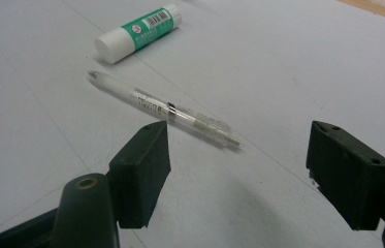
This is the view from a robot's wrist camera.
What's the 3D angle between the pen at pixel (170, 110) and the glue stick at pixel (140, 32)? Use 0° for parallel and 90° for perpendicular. 81 deg.
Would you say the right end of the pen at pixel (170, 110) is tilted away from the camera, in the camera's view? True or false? False.
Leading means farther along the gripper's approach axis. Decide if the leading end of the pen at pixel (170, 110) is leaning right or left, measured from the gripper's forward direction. Left.
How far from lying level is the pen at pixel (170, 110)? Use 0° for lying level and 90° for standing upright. 0 deg.
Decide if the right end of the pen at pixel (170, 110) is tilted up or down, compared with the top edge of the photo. Down.
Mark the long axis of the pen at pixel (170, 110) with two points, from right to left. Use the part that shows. (242, 141) and (86, 75)
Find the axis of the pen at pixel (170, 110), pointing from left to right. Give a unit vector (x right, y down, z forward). [0.86, 0.37, -0.35]
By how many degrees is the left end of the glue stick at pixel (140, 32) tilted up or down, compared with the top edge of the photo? 28 deg down.
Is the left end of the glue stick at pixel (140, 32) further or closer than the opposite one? Closer.
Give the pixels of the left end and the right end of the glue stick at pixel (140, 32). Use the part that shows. (99, 53) and (179, 11)
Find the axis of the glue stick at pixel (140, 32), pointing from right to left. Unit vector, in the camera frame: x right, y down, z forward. [-0.63, 0.62, -0.46]
